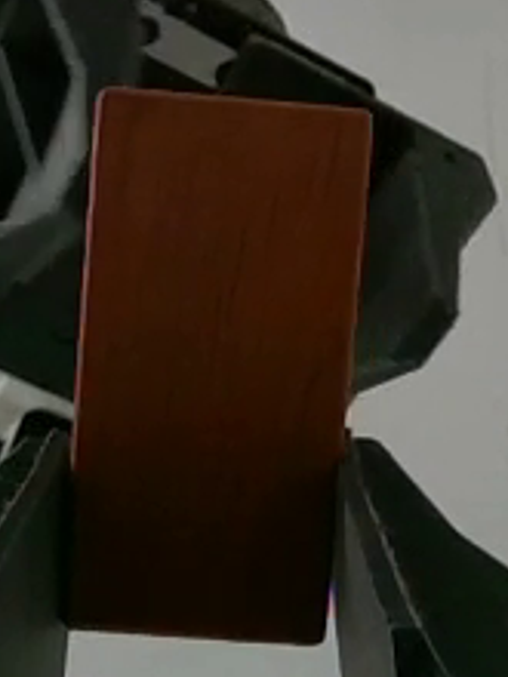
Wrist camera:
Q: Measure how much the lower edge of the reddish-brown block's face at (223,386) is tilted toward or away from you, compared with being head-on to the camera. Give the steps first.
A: Normal (right, down, forward): [0.02, 0.09, -1.00]
Result: Away by 8°.
